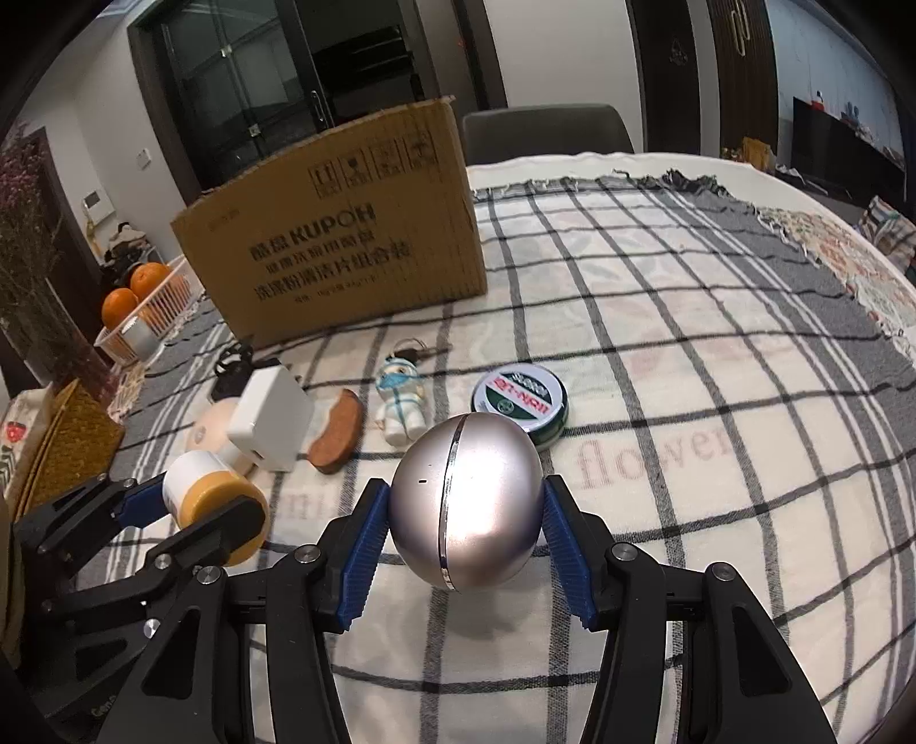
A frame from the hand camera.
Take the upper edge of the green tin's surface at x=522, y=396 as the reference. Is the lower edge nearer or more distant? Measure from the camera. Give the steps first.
Normal (right, down, forward): (-0.20, -0.68, -0.70)
Result: nearer
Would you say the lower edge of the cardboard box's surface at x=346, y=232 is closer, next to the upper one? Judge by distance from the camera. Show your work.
Normal (right, down, forward): (0.05, 0.72, -0.69)
Result: no
